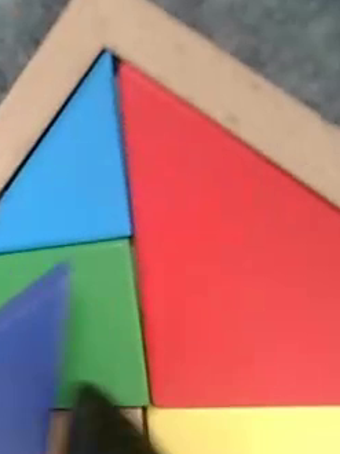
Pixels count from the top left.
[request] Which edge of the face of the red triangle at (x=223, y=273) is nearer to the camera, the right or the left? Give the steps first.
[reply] Normal (right, down, forward): x=0.09, y=0.27, z=-0.96
Result: Left
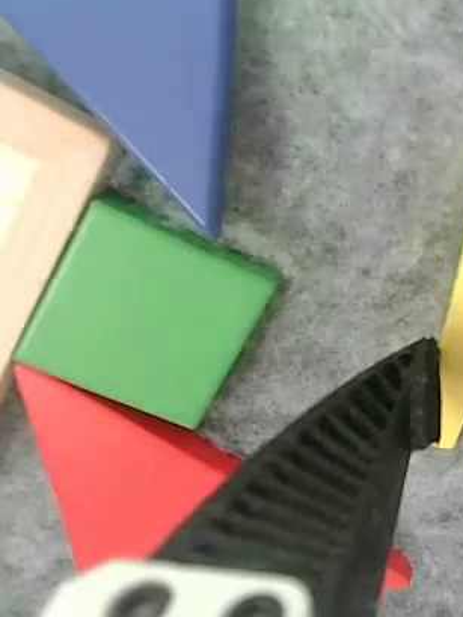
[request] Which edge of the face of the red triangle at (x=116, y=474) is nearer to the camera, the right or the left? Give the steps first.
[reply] Normal (right, down, forward): x=-0.10, y=0.31, z=-0.95
Result: Right
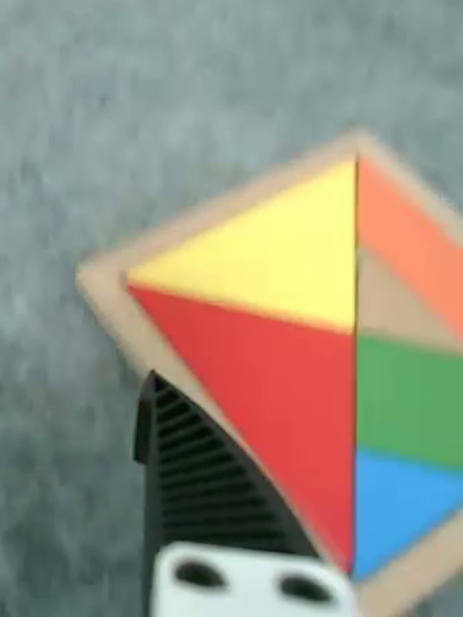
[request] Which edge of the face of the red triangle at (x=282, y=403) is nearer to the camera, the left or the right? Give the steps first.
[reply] Normal (right, down, forward): x=0.31, y=-0.36, z=-0.88
Result: Left
